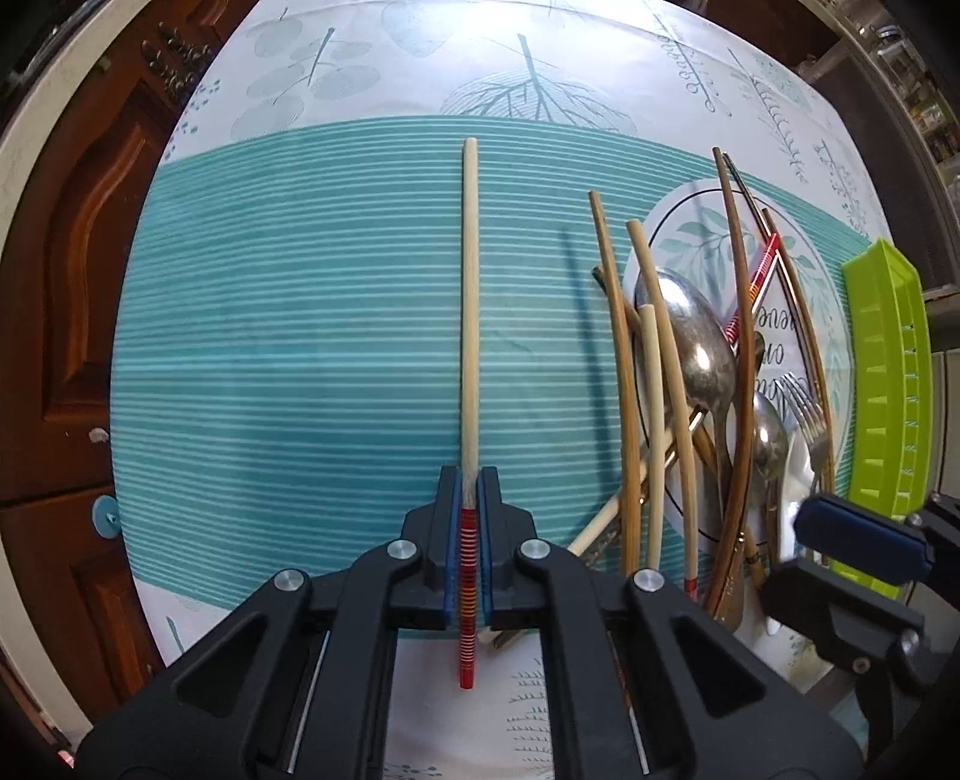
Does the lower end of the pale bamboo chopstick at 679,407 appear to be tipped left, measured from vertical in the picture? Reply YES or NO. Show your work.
Ends: lower 689,600; upper 631,219
Result: NO
